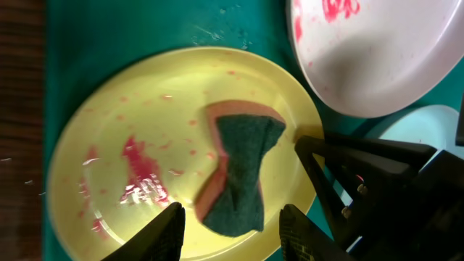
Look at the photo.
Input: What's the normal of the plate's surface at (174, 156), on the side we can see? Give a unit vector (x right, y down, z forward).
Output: (0.34, 0.33, -0.88)
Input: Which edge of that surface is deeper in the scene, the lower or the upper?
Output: the lower edge
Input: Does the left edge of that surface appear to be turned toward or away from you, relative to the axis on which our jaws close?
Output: toward me
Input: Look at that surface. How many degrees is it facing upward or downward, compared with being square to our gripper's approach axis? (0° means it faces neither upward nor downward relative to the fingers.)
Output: 6° upward
